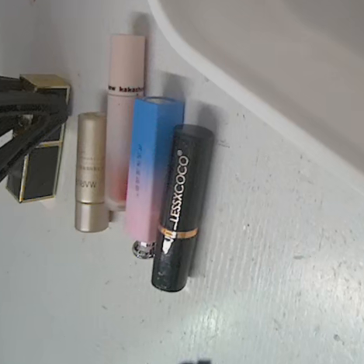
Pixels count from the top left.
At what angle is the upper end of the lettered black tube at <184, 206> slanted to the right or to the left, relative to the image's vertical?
11° to the right.
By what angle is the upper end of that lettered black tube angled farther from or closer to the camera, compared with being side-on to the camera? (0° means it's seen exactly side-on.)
18° closer to the camera.
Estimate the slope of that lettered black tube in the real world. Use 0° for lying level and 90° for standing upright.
6°.
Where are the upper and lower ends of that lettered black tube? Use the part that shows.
<199, 125> and <167, 292>
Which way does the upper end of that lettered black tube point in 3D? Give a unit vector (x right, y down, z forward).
[0.19, -0.95, -0.26]
